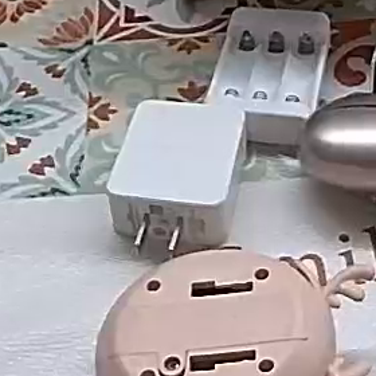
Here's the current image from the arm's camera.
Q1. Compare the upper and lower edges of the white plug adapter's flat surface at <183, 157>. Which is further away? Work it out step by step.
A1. Normal (right, down, forward): [-0.07, -0.67, -0.74]
Result: upper

